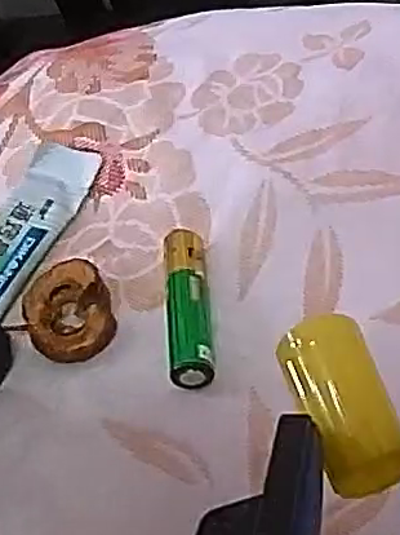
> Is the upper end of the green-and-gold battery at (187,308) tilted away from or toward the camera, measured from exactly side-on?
away
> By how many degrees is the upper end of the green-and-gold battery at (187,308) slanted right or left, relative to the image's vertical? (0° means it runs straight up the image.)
5° left
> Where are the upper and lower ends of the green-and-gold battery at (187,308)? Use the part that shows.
(181,229) and (194,388)
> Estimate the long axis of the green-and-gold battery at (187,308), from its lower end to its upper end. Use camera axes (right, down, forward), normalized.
(-0.07, -0.72, 0.69)
